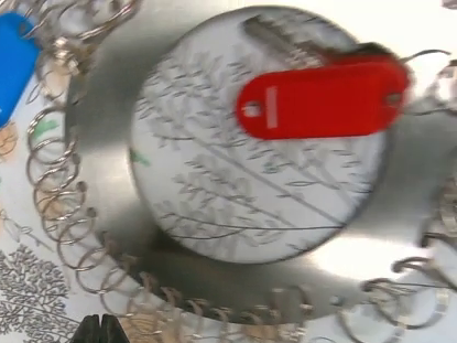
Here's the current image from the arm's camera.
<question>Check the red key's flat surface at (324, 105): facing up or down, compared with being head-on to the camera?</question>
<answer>down</answer>
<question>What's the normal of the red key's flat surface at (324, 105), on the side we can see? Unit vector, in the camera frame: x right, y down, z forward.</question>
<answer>(-0.18, 0.32, -0.93)</answer>
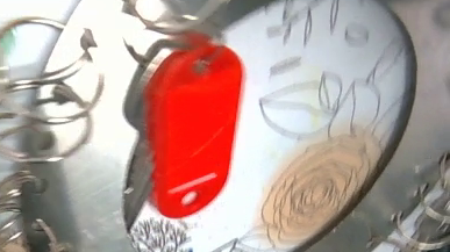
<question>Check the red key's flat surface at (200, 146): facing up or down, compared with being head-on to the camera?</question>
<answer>down</answer>
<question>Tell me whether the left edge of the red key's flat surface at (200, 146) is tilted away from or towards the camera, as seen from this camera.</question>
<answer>towards</answer>
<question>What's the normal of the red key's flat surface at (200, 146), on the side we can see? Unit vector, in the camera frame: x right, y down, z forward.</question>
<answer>(0.53, 0.47, -0.71)</answer>
